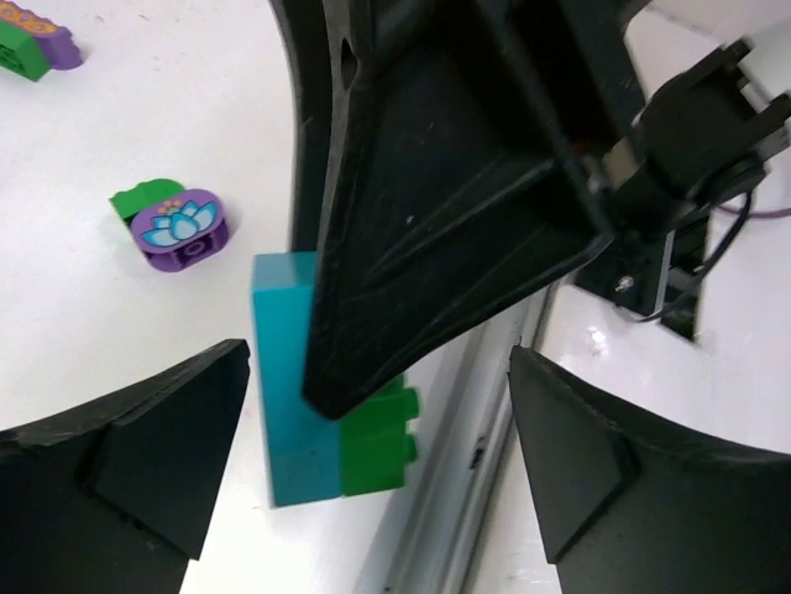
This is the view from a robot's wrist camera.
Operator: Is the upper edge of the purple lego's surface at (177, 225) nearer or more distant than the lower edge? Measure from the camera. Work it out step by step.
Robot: Normal (right, down, forward): x=0.18, y=-0.39, z=-0.91
Result: More distant
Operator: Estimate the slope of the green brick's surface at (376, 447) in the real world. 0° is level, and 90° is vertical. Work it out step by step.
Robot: Normal (right, down, forward): x=0.22, y=0.31, z=-0.92
Up: x=0.17, y=-0.39, z=-0.90
Result: 42 deg
